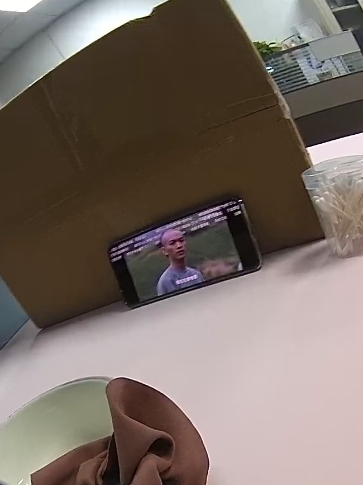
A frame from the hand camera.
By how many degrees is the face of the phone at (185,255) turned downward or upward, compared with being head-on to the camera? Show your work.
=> Normal (right, down, forward): (-0.42, 0.00, -0.91)
Result: 1° downward
